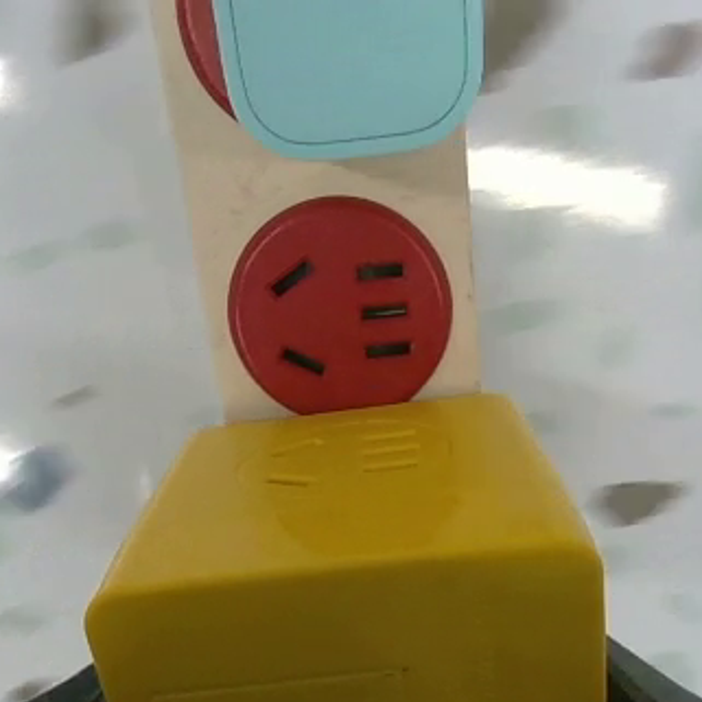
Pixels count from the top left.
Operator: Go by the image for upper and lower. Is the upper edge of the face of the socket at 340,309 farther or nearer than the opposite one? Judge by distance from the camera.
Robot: Nearer
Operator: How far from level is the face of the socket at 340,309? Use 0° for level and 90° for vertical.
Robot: 5°
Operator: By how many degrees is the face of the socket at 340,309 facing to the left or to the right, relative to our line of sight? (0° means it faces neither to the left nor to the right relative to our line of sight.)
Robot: 3° left
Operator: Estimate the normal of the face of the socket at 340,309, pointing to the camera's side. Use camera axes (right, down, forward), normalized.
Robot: (-0.03, 0.19, -0.98)
